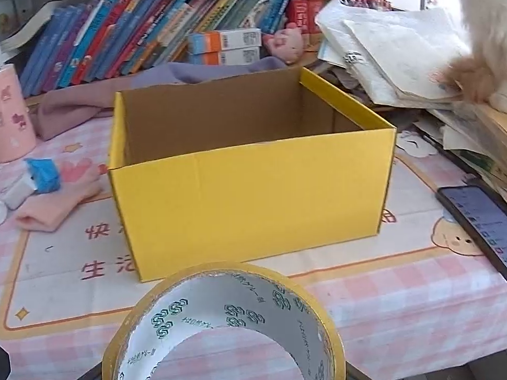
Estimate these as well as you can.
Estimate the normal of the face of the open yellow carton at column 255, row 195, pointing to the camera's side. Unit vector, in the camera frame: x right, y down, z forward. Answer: (0.28, 0.52, -0.81)
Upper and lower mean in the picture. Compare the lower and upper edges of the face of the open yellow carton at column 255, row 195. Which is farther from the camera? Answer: the lower edge
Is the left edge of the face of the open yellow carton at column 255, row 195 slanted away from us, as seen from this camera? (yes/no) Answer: no
